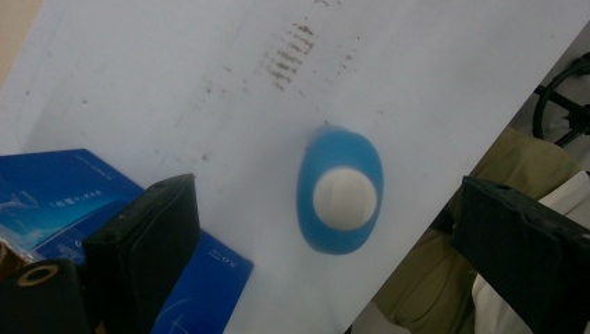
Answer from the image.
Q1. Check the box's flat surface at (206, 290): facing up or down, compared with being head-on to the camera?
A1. Up

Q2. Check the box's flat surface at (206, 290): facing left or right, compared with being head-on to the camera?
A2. Right

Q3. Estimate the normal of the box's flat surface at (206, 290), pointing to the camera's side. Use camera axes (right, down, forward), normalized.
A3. [0.56, -0.81, -0.17]

